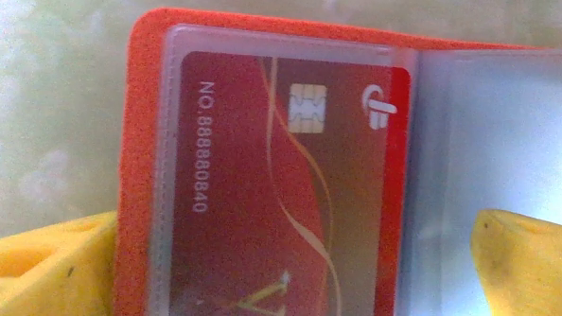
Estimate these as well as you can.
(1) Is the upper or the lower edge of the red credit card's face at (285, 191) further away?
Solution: the lower edge
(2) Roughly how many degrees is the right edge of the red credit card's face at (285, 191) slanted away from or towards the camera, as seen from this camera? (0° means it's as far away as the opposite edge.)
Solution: 18 degrees away from the camera
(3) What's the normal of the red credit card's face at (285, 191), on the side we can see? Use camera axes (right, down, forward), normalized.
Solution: [0.28, 0.20, -0.94]
